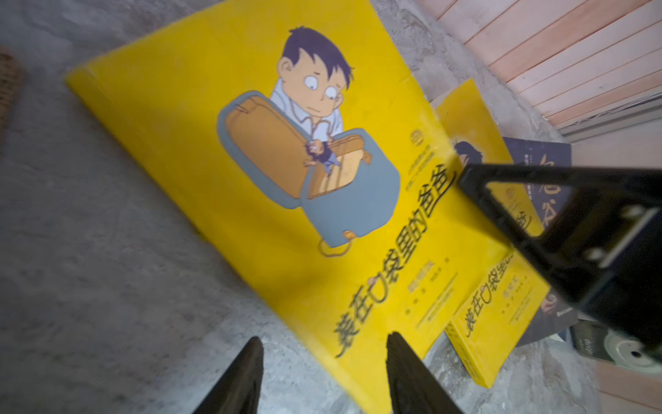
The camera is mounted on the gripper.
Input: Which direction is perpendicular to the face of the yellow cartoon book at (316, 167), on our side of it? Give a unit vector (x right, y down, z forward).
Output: (0.41, -0.03, -0.91)
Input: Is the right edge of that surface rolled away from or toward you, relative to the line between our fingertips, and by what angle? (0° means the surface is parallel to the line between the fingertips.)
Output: Away by 23 degrees.
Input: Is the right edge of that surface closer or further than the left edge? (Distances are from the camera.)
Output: Further.
